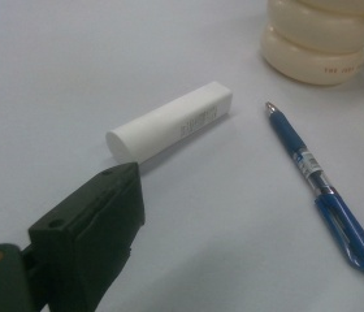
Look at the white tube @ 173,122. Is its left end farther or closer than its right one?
Closer
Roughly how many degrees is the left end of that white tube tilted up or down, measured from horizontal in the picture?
29 deg down
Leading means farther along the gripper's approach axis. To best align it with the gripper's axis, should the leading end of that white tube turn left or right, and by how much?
Turn it 38 deg left
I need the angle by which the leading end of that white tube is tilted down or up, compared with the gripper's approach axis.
20 deg up
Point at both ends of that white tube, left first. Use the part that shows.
113,156 and 231,91
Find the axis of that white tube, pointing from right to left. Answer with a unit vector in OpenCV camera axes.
[-0.71, 0.49, -0.51]
